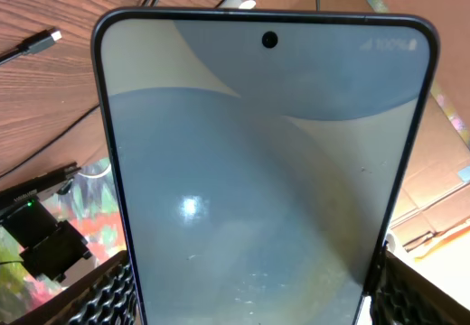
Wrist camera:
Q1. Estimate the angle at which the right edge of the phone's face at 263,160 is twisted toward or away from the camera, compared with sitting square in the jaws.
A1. 1° toward

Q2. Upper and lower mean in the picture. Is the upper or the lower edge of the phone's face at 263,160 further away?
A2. Lower

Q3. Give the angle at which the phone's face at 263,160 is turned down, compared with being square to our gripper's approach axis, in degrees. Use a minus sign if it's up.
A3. -2

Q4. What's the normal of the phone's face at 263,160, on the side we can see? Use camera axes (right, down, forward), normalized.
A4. (-0.04, 0.41, -0.91)

